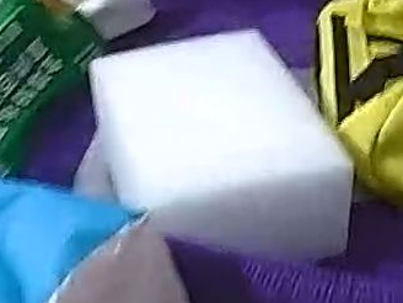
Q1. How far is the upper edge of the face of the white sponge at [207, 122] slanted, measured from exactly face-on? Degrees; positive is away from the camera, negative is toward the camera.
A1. 58

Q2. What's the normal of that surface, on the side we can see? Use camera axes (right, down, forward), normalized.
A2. x=-0.11, y=-0.82, z=-0.56

